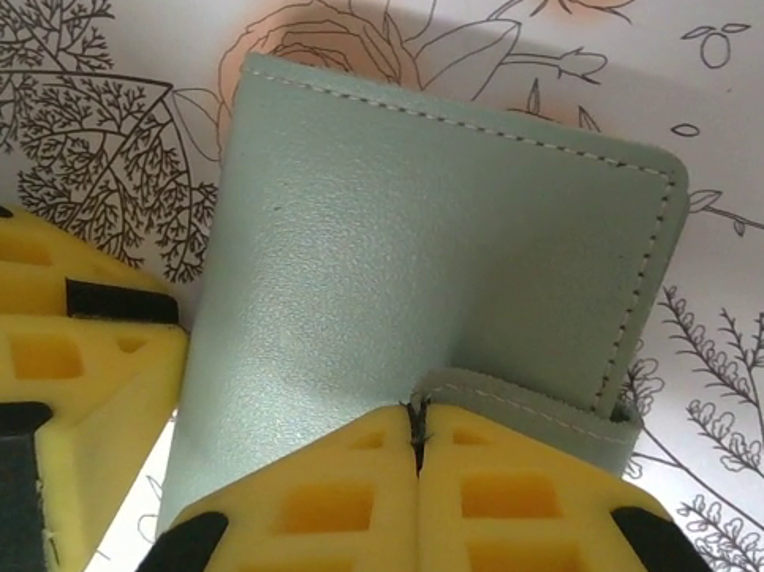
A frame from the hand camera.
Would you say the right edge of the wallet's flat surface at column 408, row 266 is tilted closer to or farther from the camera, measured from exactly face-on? closer to the camera
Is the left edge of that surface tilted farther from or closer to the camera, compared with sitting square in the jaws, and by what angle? farther from the camera by 13°
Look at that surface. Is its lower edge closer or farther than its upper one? farther
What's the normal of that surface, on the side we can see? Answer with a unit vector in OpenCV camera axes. [-0.26, 0.28, -0.92]
